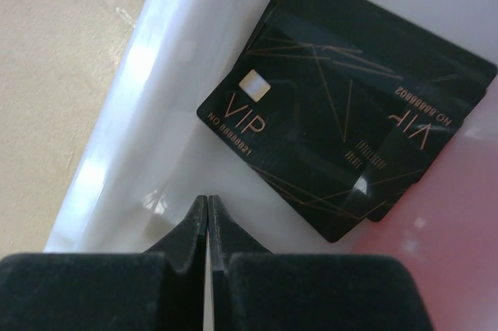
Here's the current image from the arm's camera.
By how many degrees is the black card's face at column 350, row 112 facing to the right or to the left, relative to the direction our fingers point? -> 15° to the left
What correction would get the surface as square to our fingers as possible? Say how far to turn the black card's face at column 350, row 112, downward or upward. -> Turn it 42° downward
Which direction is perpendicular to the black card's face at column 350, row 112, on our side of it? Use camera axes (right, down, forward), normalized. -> x=-0.07, y=0.14, z=-0.99
